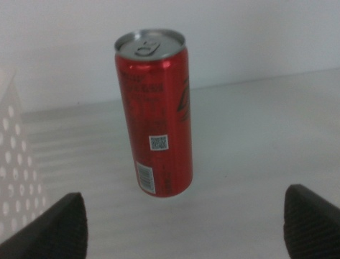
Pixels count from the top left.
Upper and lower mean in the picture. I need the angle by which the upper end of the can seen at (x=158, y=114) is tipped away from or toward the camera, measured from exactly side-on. 38° toward the camera
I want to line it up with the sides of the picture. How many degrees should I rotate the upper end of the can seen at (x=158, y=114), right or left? turn it 5° right
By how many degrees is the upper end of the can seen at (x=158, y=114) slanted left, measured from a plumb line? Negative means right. -1
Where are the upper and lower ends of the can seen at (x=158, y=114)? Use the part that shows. (x=150, y=28) and (x=165, y=197)
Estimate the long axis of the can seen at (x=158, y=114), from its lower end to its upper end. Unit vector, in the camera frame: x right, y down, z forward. x=-0.05, y=-0.79, z=-0.62
